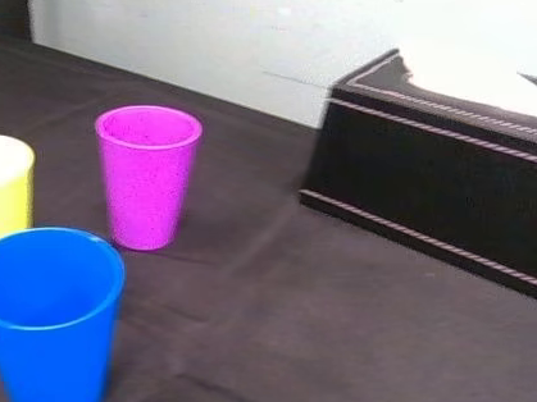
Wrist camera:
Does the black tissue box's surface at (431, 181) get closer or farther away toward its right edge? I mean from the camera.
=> closer
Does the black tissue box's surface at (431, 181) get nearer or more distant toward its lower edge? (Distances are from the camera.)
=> more distant
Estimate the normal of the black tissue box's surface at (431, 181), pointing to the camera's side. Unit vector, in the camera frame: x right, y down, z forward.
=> (-0.48, 0.37, -0.79)
